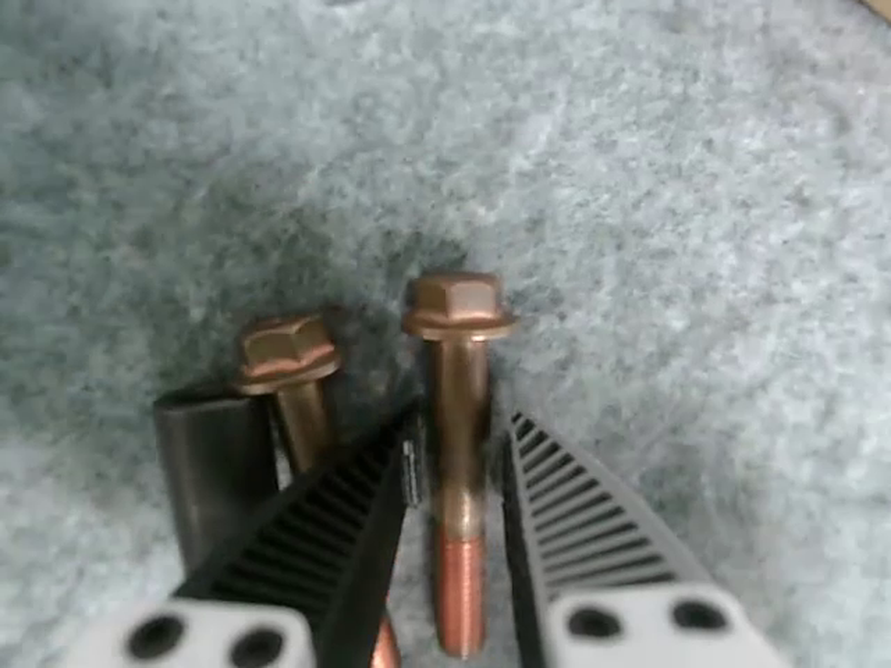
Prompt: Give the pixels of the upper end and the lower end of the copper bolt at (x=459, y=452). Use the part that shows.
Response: (x=457, y=271) and (x=460, y=657)

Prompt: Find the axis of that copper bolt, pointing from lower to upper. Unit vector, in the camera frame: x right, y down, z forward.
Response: x=-0.01, y=-0.96, z=-0.27

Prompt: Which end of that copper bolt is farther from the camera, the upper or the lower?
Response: the lower end

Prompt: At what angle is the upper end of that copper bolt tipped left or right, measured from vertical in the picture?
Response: 0 degrees

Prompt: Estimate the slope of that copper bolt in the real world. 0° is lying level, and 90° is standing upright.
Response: 8 degrees

